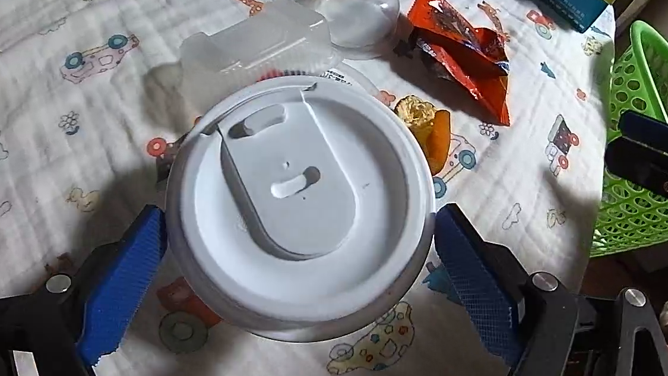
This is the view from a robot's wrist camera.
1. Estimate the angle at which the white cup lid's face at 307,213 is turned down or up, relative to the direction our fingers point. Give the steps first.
Normal (right, down, forward): [0.13, -0.25, -0.96]
Fingers: [-0.10, -0.46, 0.88]
Result: Up by 42 deg
